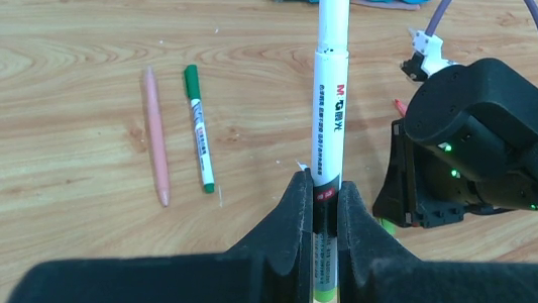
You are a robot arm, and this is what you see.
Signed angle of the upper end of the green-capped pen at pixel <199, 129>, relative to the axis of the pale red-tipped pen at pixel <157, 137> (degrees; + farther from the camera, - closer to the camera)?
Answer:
4
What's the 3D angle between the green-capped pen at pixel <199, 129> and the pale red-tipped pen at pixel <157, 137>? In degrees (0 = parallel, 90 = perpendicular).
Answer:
4 degrees
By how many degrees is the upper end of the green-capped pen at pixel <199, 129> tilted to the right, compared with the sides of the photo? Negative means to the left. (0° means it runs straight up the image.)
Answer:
-9
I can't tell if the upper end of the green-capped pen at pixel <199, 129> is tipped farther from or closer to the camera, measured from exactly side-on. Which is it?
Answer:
Farther
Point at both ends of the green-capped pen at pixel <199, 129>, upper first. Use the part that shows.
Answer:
<189, 65> and <210, 192>
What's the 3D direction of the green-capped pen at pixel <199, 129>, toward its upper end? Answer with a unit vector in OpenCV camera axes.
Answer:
(-0.21, -0.92, 0.34)
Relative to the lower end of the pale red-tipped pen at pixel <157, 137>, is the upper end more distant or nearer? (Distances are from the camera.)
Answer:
More distant
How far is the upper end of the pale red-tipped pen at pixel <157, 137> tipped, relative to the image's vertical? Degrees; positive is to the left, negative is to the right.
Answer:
7
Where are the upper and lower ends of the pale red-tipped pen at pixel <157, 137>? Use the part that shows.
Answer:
<148, 67> and <165, 206>
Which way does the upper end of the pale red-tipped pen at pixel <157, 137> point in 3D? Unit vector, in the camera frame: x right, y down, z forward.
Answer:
(-0.20, -0.94, 0.29)
